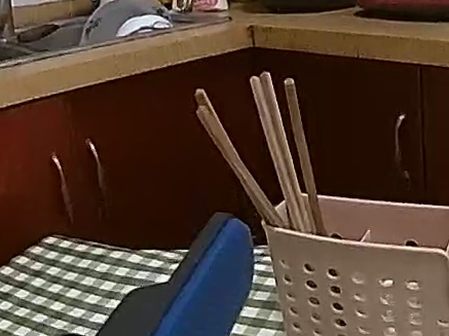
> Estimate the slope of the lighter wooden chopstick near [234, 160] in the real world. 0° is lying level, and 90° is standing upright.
67°
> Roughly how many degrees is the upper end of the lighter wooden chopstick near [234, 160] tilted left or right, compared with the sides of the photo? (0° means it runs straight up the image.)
Left by 31°
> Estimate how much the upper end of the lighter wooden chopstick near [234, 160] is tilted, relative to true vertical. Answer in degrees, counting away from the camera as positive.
-5
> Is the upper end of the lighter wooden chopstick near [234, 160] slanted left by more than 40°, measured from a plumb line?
Nope
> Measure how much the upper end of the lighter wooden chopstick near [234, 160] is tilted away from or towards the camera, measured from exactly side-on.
Towards by 22°
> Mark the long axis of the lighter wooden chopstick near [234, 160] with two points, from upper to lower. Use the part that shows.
[194, 91] and [277, 228]
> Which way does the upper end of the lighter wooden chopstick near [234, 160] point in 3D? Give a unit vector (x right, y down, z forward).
(-0.49, -0.79, -0.38)
